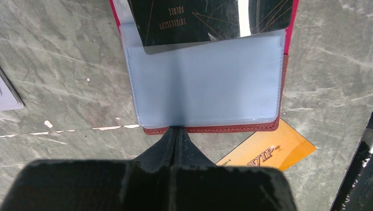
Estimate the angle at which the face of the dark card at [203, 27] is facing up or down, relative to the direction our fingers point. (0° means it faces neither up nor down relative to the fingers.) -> 23 deg up
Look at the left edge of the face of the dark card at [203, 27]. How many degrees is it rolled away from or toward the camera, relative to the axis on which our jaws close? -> 3 deg away
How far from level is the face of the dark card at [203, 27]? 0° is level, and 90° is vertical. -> 3 deg
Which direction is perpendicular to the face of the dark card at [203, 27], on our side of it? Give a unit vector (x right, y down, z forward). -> x=-0.06, y=0.47, z=-0.88
